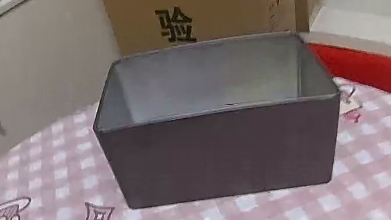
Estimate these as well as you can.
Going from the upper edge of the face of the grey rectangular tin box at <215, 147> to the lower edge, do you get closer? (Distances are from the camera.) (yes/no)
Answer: No
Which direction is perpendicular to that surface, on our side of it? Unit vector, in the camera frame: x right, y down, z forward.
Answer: [0.05, 0.54, -0.84]
